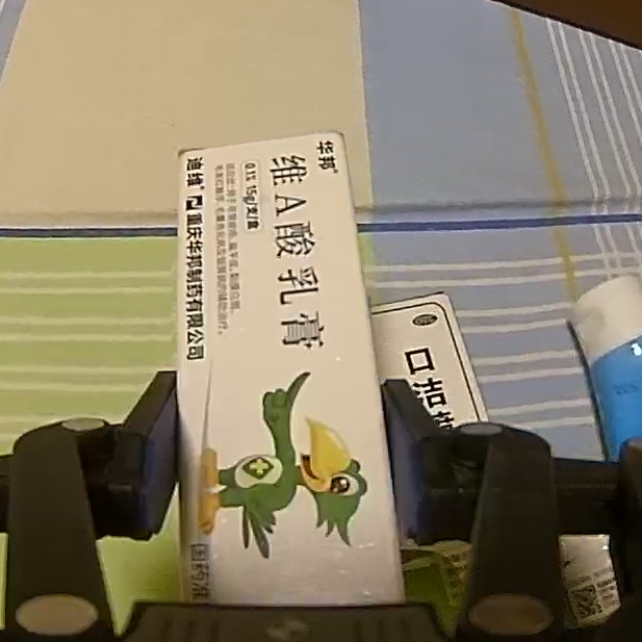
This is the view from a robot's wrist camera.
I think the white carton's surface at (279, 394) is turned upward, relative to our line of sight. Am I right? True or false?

true

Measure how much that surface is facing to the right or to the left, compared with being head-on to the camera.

to the left by 7°

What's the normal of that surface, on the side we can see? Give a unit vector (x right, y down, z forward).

(-0.07, -0.49, -0.87)

